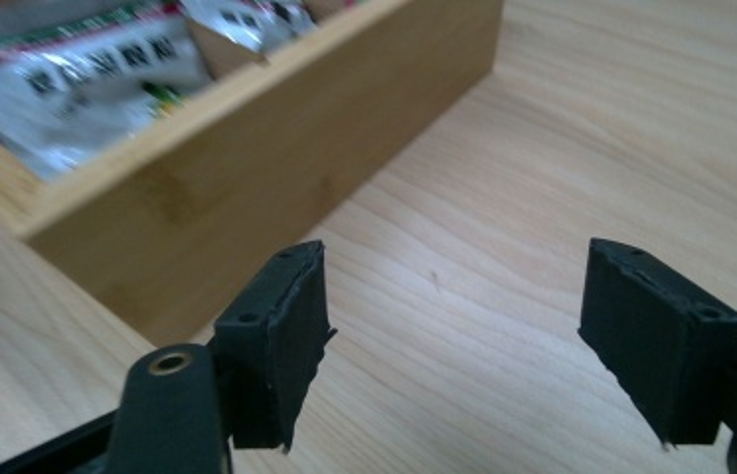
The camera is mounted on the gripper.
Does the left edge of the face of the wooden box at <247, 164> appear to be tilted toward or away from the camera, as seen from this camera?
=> Toward.
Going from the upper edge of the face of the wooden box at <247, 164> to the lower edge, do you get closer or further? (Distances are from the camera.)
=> Further.
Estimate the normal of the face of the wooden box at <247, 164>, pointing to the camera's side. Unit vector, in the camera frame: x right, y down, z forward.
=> (0.76, 0.48, -0.44)
